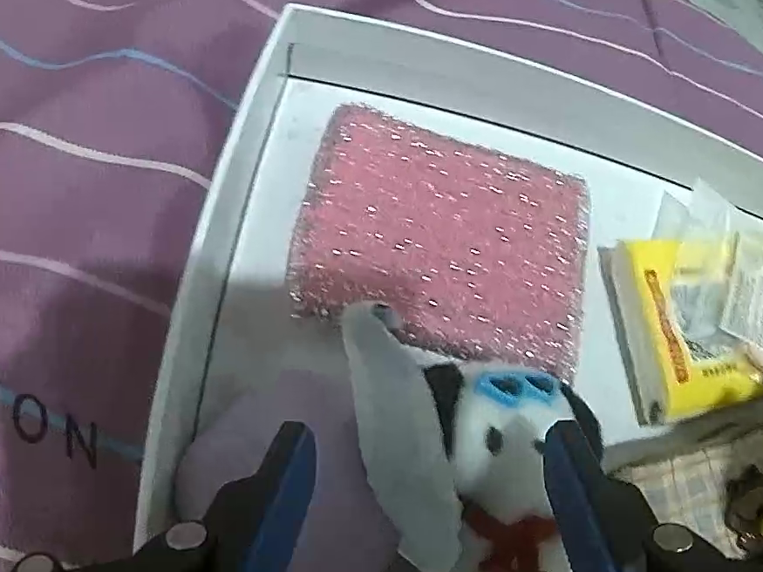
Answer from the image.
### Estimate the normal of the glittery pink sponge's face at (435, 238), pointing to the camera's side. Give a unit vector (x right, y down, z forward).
x=0.23, y=-0.32, z=-0.92

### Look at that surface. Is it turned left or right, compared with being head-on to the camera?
right

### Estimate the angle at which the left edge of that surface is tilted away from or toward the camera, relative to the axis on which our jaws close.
17° toward the camera

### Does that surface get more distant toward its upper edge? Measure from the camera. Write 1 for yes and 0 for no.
1

